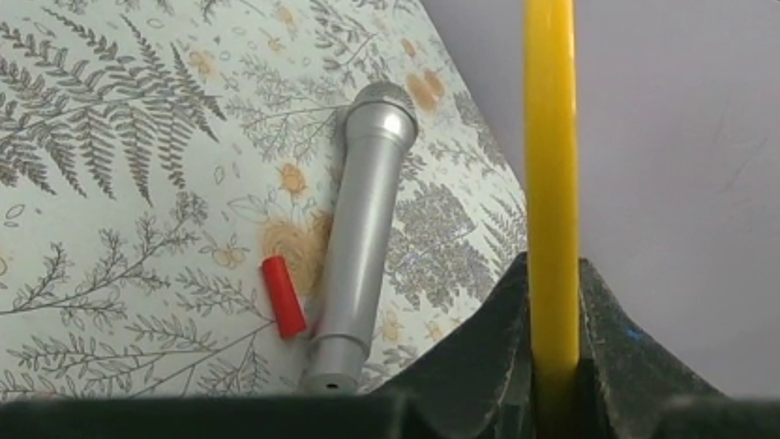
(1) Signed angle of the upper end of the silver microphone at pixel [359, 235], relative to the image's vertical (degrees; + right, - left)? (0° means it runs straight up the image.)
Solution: 9
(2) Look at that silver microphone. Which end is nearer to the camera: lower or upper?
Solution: the lower end
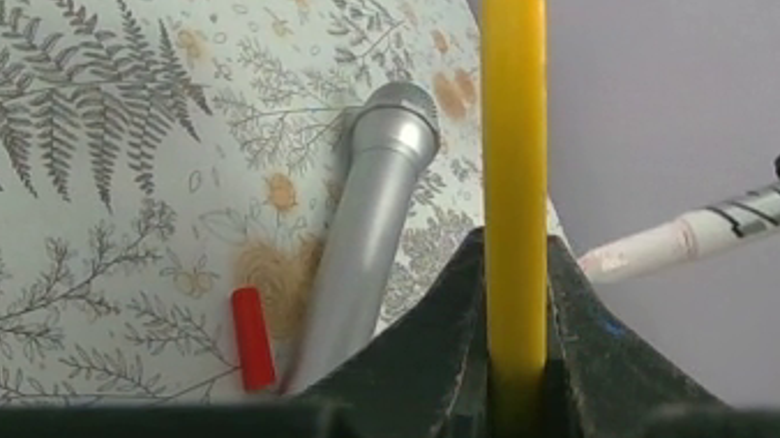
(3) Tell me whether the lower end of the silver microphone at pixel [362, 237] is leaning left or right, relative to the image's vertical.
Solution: left
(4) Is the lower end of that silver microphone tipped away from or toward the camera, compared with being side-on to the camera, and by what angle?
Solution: 44 deg toward the camera
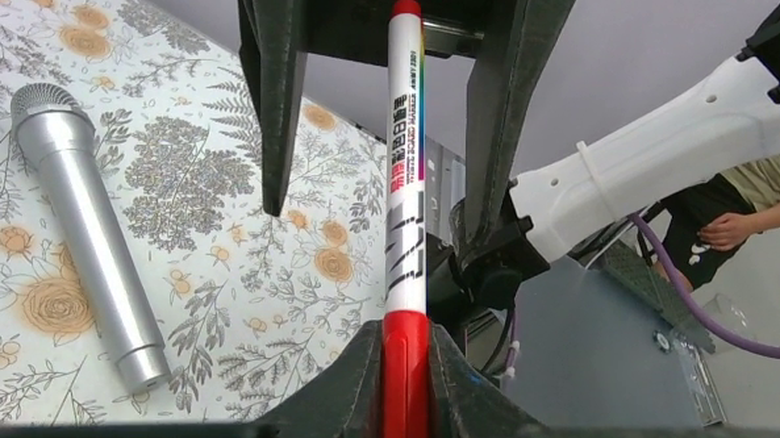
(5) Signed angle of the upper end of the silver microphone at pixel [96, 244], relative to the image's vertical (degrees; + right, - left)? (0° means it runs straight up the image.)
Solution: -21
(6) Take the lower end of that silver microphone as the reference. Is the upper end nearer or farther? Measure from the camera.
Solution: farther
